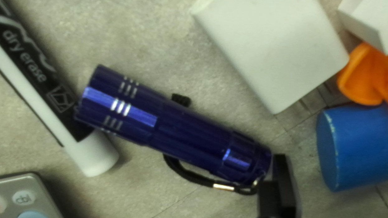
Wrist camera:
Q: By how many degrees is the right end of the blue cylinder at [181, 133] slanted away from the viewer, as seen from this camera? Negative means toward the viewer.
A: 15
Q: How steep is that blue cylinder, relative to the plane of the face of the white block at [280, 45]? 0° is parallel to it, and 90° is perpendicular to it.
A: 2°
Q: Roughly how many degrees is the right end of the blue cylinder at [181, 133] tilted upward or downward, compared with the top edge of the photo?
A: 24° down
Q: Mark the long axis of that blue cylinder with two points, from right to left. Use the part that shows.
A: [267, 171] and [84, 90]
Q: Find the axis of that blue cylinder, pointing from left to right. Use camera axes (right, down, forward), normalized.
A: (0.88, 0.42, 0.23)
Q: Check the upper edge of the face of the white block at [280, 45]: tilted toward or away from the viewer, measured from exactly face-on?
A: toward
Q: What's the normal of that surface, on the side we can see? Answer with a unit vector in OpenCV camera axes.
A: (-0.01, 0.44, -0.90)
